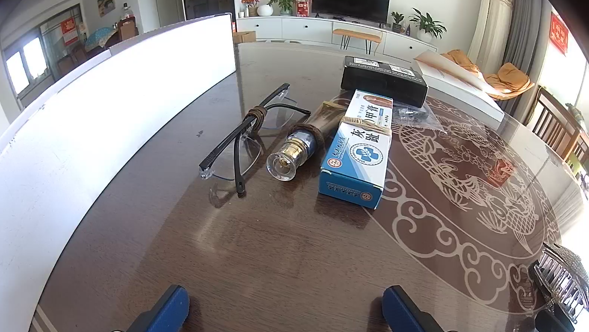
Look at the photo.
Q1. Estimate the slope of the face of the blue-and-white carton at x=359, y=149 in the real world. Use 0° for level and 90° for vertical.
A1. 2°

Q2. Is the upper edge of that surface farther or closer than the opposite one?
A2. farther

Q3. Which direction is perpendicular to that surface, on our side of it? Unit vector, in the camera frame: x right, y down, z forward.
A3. (0.00, -0.74, -0.67)

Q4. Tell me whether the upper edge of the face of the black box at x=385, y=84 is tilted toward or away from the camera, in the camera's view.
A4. toward

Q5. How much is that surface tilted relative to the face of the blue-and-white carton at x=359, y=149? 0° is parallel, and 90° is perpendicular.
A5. 81°

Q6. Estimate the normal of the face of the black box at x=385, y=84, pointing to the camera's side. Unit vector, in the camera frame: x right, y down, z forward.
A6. (-0.22, 0.54, -0.82)

